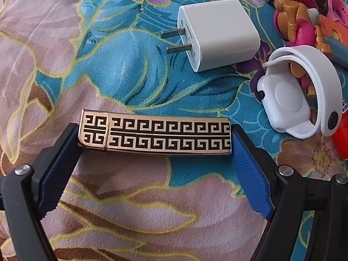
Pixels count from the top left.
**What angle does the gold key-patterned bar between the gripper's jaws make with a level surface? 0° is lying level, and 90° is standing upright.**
1 degree.

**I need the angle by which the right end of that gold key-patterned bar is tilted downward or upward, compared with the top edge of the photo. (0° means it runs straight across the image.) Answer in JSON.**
{"direction": "down", "degrees": 4}

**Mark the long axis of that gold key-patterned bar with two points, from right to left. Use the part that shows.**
x=232, y=137 and x=79, y=126

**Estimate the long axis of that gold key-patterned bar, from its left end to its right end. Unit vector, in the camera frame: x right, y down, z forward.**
(0.99, 0.06, 0.12)

